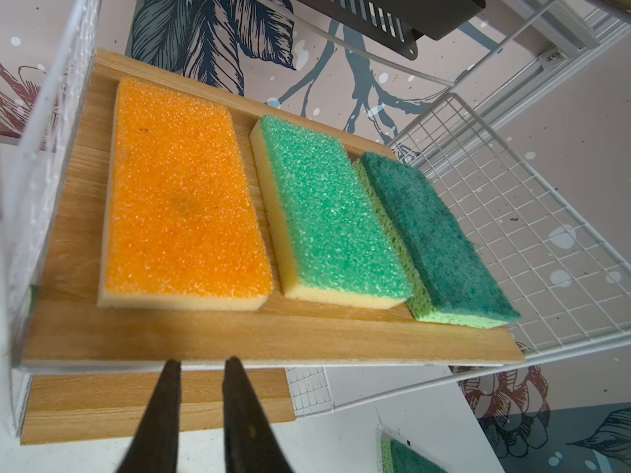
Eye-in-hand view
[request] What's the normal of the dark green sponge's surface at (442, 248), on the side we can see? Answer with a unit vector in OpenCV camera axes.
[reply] [0.61, -0.51, -0.60]
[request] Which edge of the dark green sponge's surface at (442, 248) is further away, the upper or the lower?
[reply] upper
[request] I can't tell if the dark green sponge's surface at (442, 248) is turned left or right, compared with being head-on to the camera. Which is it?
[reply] right
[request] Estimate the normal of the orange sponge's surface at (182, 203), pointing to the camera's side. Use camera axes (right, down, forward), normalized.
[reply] [0.61, -0.50, -0.61]
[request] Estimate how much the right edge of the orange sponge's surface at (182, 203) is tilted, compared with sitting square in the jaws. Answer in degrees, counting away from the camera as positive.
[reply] 21
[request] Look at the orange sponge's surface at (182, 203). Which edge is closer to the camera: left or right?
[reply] left
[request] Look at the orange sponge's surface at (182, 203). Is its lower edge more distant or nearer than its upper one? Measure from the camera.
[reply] nearer
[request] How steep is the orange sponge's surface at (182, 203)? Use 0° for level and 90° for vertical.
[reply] 3 degrees
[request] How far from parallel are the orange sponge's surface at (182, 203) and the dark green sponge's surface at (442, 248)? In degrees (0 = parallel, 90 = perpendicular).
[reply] 1 degree
